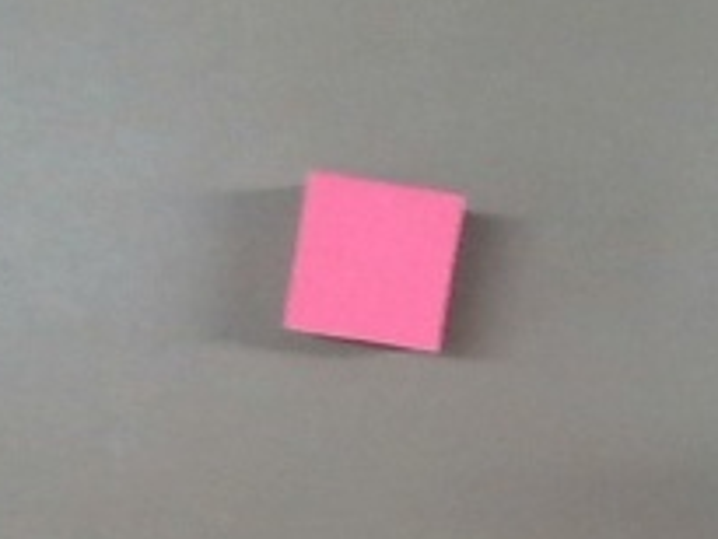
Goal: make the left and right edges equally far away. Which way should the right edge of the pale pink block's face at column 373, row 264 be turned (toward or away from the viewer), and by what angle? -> Turn it toward the viewer by 1 deg.
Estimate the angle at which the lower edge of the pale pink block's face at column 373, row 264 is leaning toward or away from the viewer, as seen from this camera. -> Toward the viewer by 3 deg.
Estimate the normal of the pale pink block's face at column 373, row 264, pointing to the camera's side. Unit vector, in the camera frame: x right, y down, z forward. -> (0.02, -0.04, -1.00)
